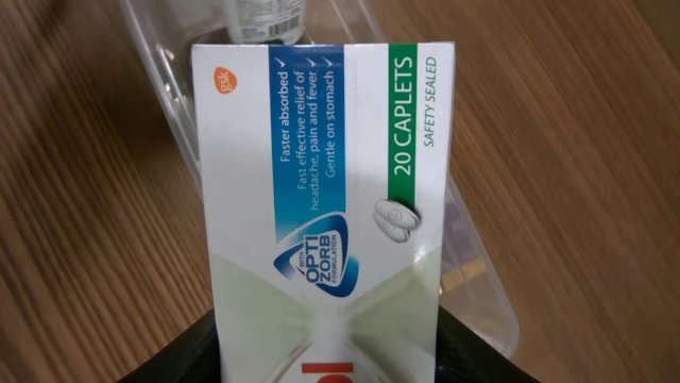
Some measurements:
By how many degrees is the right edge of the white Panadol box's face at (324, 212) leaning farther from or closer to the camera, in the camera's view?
3° closer to the camera
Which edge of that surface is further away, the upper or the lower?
the lower edge
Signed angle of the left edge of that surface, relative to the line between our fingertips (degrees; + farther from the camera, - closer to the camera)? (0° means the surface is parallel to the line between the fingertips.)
0
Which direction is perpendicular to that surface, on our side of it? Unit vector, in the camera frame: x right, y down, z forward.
(0.00, 0.16, -0.99)
